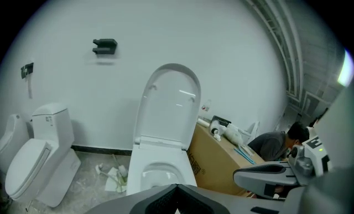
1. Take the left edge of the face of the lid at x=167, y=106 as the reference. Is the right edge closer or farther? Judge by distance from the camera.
farther
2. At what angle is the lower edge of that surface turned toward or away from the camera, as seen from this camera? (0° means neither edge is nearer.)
away from the camera by 1 deg
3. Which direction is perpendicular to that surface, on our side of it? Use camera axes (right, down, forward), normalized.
(0.27, 0.04, -0.96)
